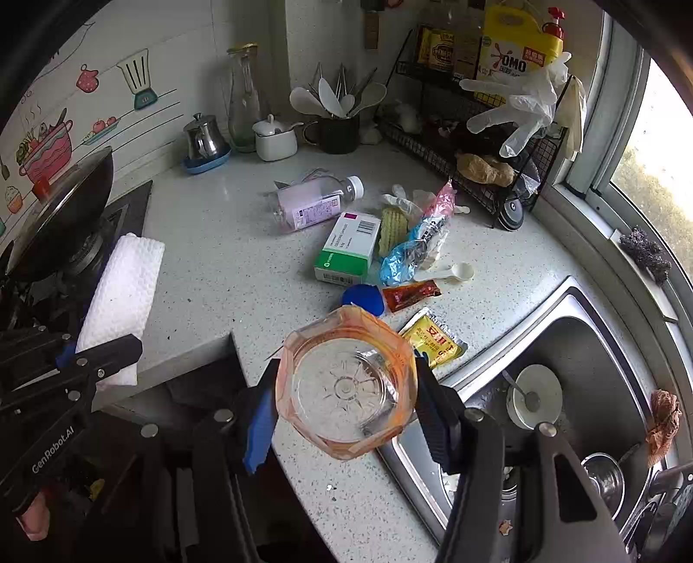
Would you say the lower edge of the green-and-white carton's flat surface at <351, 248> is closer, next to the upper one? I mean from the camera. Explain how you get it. Normal (right, down, forward): x=0.00, y=-0.62, z=-0.78
Result: yes
